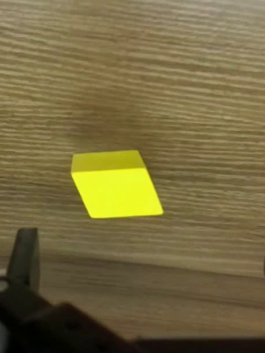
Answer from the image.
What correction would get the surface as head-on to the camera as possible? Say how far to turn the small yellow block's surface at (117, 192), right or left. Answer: Turn it 2 deg right.
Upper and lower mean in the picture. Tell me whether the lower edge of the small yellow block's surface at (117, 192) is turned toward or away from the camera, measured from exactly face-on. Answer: Away.
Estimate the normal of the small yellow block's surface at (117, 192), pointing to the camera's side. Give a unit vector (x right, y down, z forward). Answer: [0.00, 0.46, -0.89]
